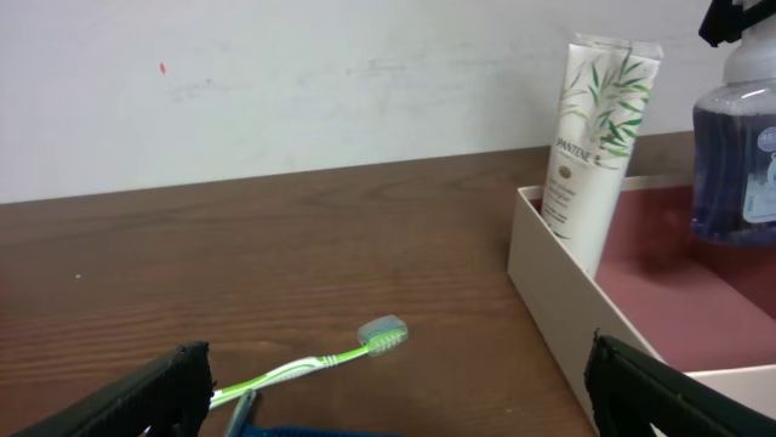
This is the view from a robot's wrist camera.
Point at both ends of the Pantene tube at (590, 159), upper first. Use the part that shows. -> (613, 33) and (568, 271)
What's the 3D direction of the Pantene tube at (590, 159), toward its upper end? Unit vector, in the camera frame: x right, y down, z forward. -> x=-0.05, y=-0.89, z=-0.45
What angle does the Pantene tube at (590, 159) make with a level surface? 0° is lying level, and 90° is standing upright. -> 86°
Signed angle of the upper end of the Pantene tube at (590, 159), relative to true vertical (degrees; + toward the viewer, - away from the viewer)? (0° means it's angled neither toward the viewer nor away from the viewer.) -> -4
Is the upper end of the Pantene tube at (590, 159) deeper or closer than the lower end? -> Closer
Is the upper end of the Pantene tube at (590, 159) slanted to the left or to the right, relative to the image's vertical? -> Right
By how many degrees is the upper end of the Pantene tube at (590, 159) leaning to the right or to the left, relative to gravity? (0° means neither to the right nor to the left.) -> 2° left
